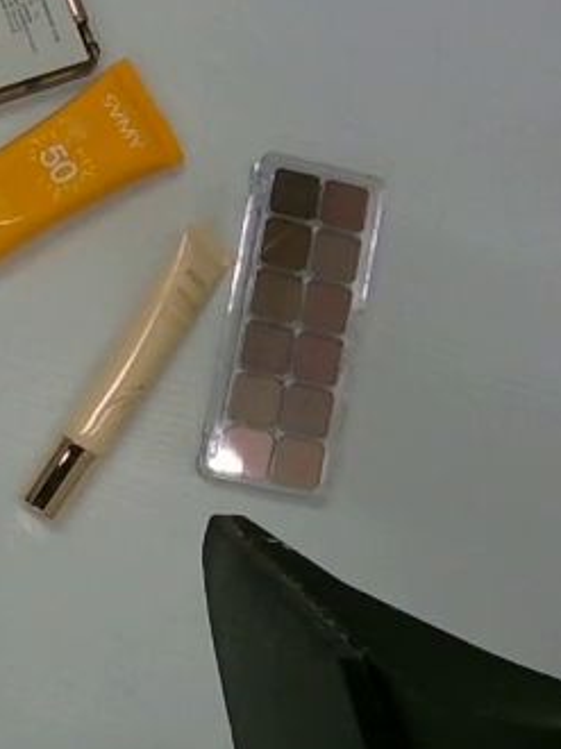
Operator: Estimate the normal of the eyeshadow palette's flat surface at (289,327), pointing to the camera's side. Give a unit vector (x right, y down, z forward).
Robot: x=0.34, y=-0.07, z=-0.94
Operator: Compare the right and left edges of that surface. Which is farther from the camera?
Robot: right
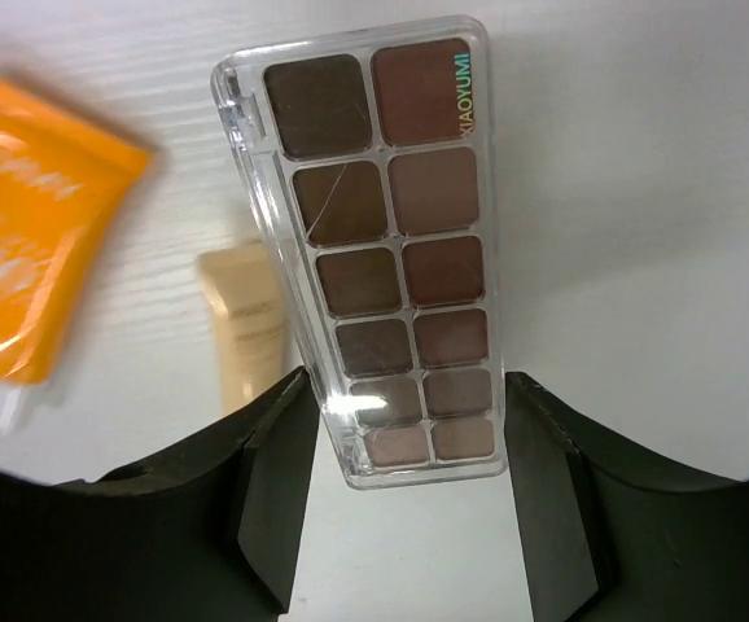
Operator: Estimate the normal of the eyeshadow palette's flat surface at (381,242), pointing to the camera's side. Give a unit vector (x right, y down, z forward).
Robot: x=-0.03, y=0.58, z=-0.82
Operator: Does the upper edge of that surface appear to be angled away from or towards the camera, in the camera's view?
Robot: towards
